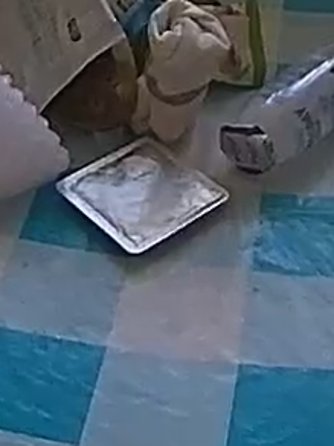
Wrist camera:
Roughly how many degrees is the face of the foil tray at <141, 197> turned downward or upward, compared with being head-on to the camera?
up by 43°

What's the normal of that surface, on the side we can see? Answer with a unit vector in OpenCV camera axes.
(0.02, -0.67, -0.75)

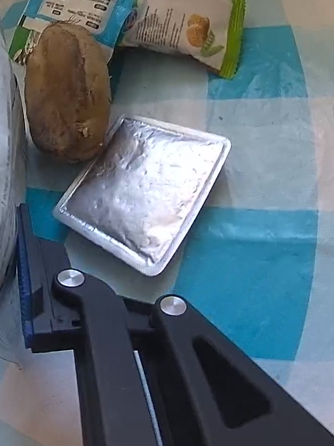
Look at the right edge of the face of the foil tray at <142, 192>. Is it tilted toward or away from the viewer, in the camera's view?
toward

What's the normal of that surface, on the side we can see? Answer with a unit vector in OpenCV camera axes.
(-0.25, -0.38, -0.89)

